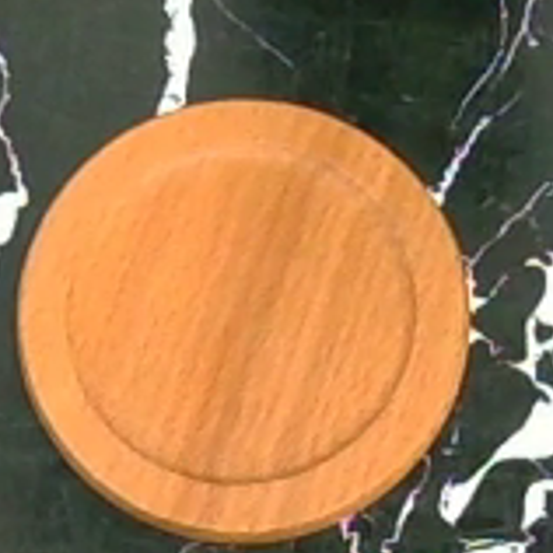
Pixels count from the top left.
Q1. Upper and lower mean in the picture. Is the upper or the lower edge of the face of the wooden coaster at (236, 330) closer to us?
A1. Lower.

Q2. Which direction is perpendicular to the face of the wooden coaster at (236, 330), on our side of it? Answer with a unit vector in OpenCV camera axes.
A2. x=0.01, y=-0.37, z=-0.93

